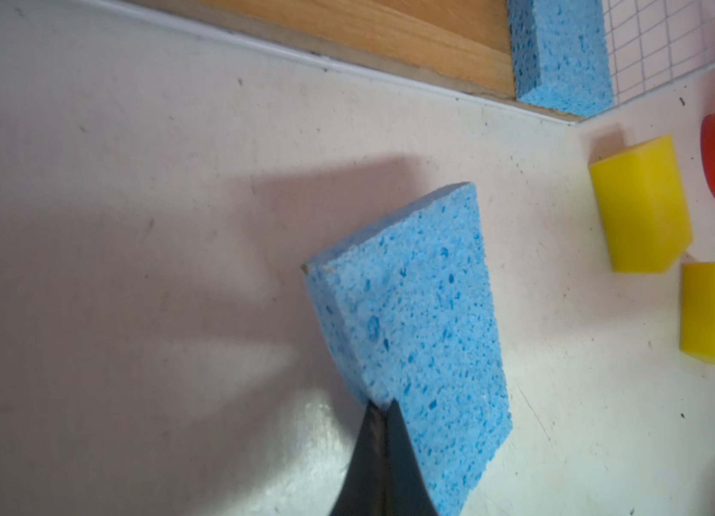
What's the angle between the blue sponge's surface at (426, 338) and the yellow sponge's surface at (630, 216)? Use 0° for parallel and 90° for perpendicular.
85°
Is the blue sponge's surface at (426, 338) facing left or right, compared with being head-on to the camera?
right
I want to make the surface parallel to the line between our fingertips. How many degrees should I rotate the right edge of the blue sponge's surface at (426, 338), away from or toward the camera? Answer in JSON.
{"turn": "toward", "degrees": 39}
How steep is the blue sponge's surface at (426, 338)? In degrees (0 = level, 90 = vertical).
13°
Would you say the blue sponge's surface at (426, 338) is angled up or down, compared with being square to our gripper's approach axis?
up
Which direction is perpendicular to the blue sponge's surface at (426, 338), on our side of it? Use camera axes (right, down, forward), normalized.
x=0.57, y=0.06, z=-0.82
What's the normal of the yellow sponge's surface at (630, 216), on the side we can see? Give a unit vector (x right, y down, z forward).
x=-0.83, y=0.31, z=-0.46
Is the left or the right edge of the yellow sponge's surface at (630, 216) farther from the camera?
left
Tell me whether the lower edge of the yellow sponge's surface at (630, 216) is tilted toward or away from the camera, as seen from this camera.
away
